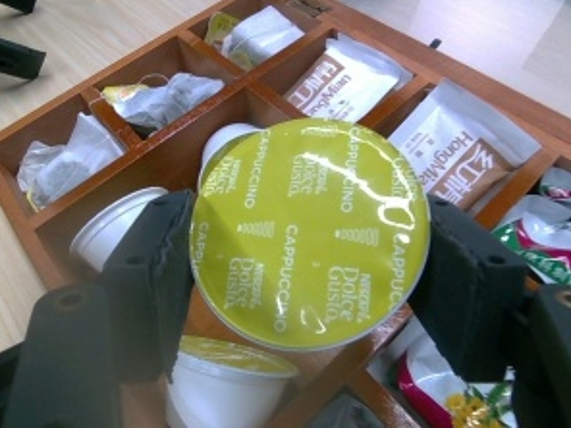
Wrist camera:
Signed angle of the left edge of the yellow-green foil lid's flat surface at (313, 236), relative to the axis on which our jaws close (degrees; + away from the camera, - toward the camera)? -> 9
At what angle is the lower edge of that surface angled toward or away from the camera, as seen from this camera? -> toward by 11°
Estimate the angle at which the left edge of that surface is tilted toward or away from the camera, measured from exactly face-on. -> away by 2°
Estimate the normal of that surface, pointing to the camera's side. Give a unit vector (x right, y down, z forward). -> x=-0.09, y=-0.24, z=-0.97
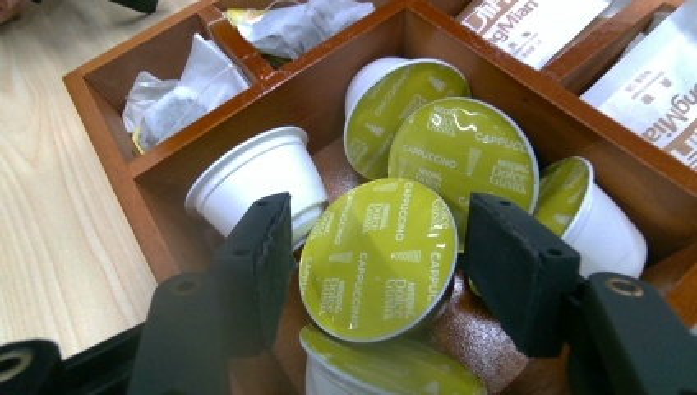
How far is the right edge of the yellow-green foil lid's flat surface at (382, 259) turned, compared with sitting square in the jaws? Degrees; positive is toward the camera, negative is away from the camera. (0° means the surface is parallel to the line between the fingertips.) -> 26
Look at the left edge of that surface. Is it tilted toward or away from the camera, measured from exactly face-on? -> away
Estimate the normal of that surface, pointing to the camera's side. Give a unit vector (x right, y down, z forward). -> x=-0.44, y=-0.53, z=-0.73
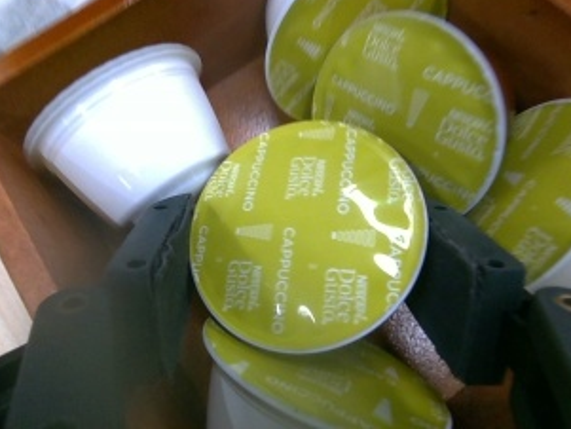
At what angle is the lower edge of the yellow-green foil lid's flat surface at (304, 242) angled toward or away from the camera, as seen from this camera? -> toward by 19°
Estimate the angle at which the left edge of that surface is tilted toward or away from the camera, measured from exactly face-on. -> away by 10°
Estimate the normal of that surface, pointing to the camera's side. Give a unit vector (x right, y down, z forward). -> x=-0.21, y=-0.38, z=-0.90
